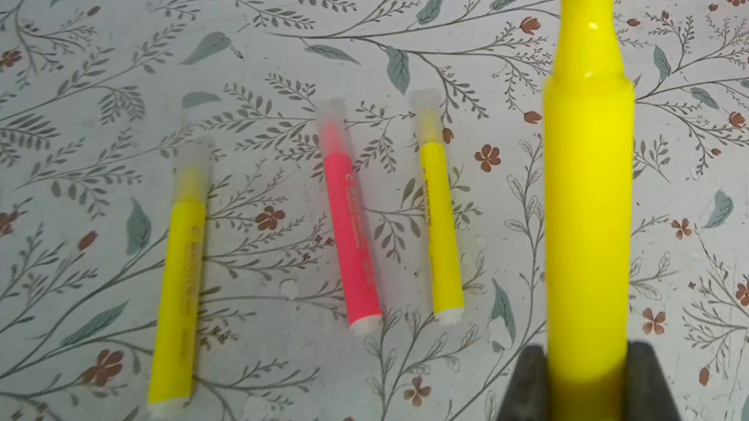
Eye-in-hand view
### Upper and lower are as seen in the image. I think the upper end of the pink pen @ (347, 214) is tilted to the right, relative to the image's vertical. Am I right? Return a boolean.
false

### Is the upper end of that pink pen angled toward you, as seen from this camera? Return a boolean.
false

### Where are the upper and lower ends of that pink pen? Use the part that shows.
(327, 100) and (368, 333)

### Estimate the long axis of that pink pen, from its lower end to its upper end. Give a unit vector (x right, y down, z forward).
x=-0.21, y=-0.89, z=0.41

